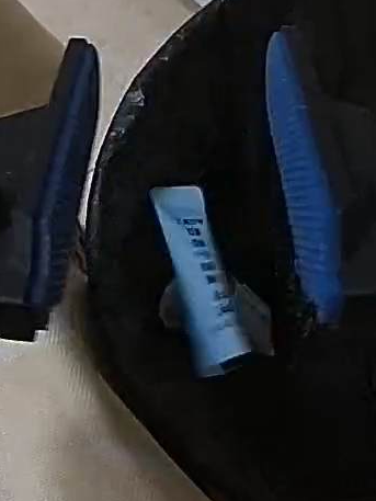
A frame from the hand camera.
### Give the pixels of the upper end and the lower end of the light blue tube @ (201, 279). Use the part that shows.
(174, 184) and (228, 373)

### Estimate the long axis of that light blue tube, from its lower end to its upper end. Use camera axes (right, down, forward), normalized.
(-0.25, -0.95, 0.16)

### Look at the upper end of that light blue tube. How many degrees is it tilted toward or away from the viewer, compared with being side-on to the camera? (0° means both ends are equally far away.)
Away by 7°

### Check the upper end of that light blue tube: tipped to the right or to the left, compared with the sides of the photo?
Left

